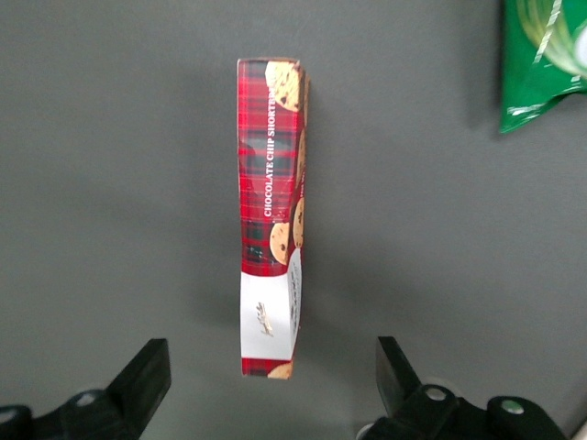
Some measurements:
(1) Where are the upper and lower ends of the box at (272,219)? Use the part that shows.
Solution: (272,58) and (271,378)
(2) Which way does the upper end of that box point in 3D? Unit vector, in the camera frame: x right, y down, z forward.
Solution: x=0.02, y=-0.98, z=-0.22
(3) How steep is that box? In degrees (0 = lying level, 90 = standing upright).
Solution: 1°
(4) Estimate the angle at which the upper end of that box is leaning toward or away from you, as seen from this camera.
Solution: 15° toward
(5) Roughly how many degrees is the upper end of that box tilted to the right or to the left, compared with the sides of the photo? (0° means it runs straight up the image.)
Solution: 0°
